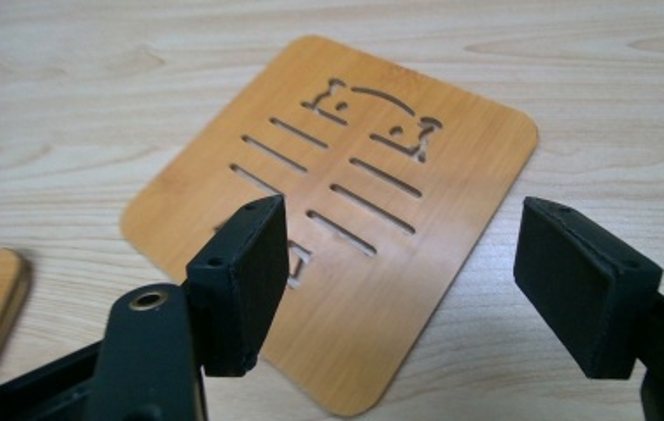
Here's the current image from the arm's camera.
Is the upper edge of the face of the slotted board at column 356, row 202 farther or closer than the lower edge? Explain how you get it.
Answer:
Normal (right, down, forward): x=-0.23, y=-0.45, z=-0.87
Result: Farther
